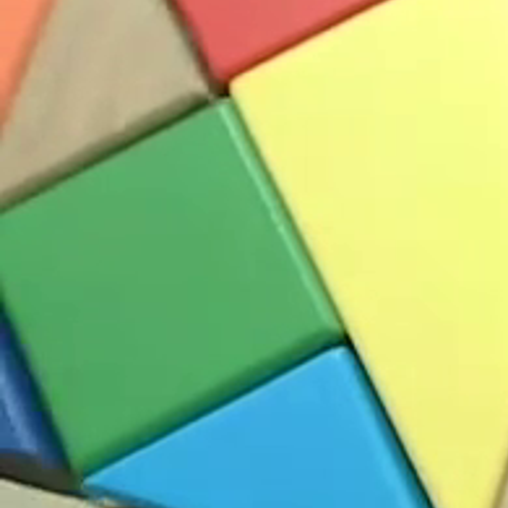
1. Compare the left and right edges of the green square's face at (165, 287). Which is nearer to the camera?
the right edge
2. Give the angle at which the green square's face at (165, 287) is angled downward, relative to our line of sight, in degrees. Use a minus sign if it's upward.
-15
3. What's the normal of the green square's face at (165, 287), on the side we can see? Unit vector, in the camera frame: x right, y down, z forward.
x=-0.45, y=-0.25, z=-0.86
